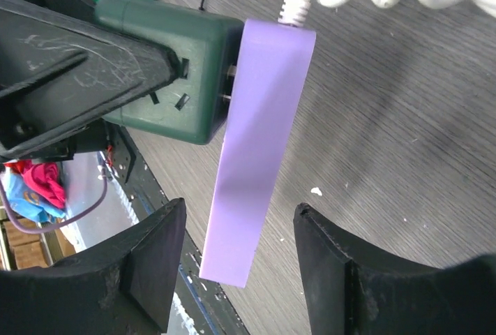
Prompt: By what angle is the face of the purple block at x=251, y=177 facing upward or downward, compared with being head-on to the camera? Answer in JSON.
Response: {"direction": "down", "degrees": 29}

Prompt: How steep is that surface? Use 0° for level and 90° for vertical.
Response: 43 deg

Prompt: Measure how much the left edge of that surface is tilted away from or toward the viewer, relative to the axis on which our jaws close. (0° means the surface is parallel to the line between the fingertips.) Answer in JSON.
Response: {"direction": "away", "degrees": 5}

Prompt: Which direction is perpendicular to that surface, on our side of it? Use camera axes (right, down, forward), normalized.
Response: (-0.08, 0.45, -0.89)

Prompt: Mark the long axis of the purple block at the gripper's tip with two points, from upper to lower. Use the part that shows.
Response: x=282, y=24 and x=223, y=282

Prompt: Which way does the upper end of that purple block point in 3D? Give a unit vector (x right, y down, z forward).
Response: (0.20, -0.87, -0.44)

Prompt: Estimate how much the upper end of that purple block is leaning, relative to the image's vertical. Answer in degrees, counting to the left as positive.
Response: -13

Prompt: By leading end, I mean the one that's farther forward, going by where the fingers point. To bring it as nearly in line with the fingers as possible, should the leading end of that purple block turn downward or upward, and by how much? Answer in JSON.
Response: {"turn": "down", "degrees": 68}

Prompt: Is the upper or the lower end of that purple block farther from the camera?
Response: lower

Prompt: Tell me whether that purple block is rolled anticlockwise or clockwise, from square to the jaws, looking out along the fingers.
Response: clockwise

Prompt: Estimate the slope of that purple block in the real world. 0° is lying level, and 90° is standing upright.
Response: 2 deg

